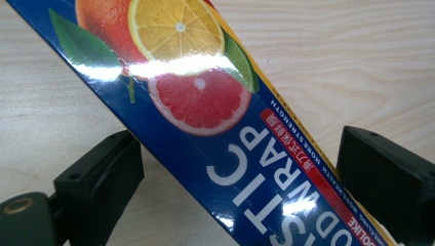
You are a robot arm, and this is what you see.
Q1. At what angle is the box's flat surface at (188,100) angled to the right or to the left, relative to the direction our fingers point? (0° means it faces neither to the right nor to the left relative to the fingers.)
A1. 12° to the right.

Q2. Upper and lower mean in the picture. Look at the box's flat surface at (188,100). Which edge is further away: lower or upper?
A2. The upper edge.

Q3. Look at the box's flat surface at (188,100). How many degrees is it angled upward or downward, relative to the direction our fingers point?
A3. 22° upward.

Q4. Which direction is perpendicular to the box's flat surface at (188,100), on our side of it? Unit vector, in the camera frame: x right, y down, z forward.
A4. (0.20, -0.08, -0.98)

